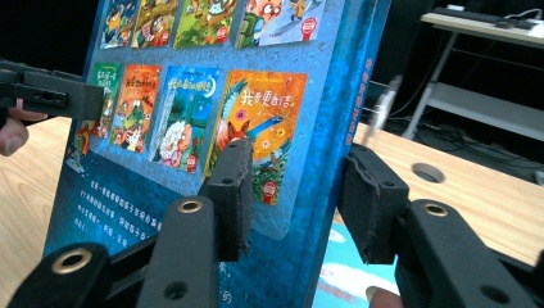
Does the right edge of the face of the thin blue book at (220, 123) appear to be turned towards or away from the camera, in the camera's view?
towards the camera
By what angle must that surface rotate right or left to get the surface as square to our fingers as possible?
turn it right by 35°
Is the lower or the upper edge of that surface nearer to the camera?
the lower edge
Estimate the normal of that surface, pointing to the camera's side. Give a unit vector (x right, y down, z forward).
(-0.52, -0.12, -0.85)
